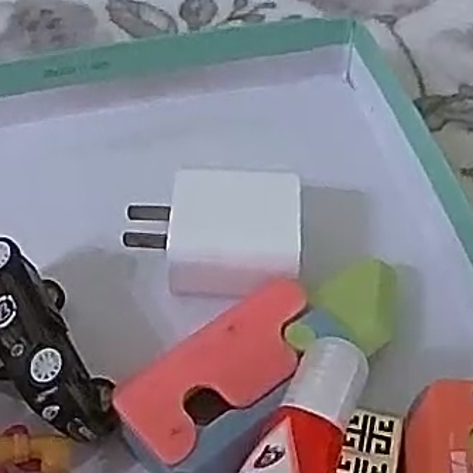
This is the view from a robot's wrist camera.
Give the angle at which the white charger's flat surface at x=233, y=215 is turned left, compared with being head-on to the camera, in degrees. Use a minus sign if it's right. -1
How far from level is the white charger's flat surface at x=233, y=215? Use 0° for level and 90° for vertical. 2 deg
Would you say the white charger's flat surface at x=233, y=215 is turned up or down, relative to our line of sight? Up
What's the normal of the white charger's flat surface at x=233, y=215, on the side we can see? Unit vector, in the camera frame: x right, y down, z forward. (0.02, -0.63, -0.78)
